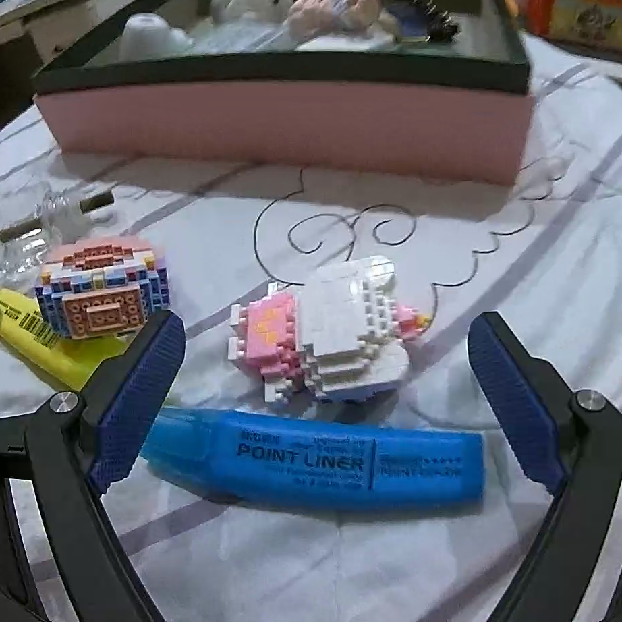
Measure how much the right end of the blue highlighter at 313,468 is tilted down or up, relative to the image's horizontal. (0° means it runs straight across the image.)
6 degrees down
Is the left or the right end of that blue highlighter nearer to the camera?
the right end
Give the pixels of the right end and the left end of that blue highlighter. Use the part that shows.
485,470 and 143,436
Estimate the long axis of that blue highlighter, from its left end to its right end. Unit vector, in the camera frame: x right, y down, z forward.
x=0.98, y=0.04, z=-0.20
